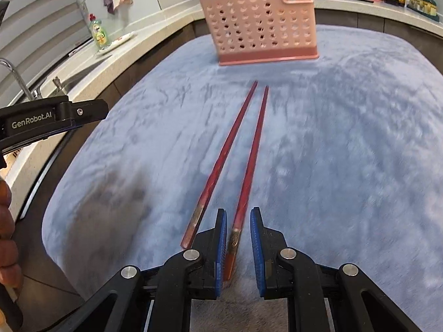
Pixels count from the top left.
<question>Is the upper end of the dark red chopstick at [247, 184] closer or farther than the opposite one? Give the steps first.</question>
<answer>Ends: upper [267, 86]; lower [224, 280]
Axis, lower to upper (right, down, forward): [0.25, -0.79, 0.57]
Result: farther</answer>
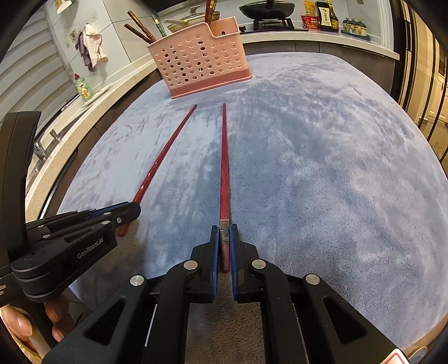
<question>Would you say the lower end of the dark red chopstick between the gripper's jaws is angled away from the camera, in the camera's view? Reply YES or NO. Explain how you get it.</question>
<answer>Ends: lower [224, 272]; upper [224, 103]
Axis, upper to lower (right, down, forward): [0.00, 0.76, -0.65]
Result: NO</answer>
